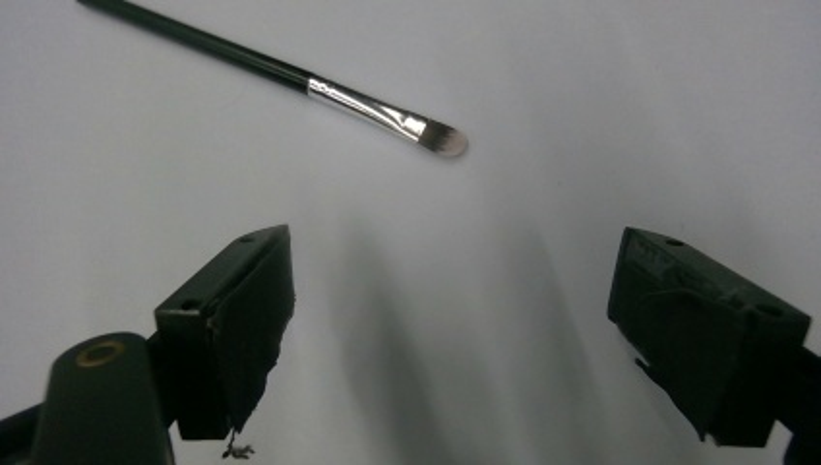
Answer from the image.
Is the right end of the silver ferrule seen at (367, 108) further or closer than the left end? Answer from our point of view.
Closer

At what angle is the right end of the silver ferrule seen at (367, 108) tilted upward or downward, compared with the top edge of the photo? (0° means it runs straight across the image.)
23 degrees down

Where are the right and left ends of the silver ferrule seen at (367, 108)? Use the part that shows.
(423, 132) and (307, 83)

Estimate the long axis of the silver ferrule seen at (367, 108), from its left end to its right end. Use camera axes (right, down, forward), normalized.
(0.90, 0.41, -0.12)

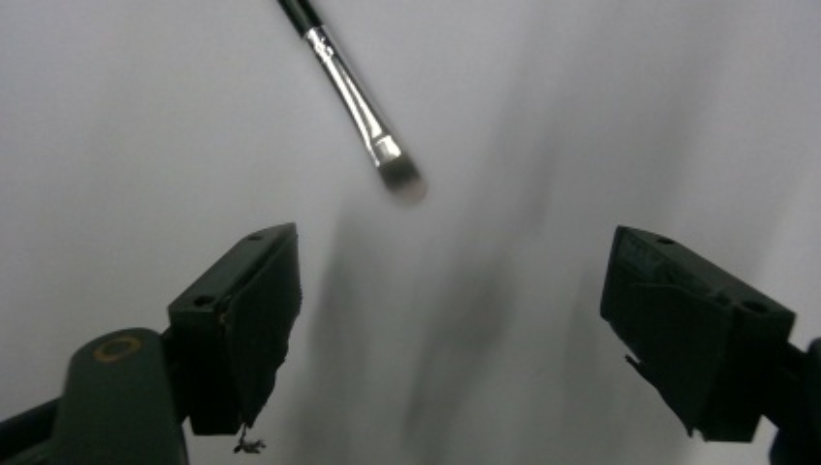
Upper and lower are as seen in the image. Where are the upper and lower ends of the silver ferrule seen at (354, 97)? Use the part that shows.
(313, 28) and (390, 160)

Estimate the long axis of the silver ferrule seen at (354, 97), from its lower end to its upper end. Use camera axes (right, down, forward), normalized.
(-0.51, -0.85, -0.15)

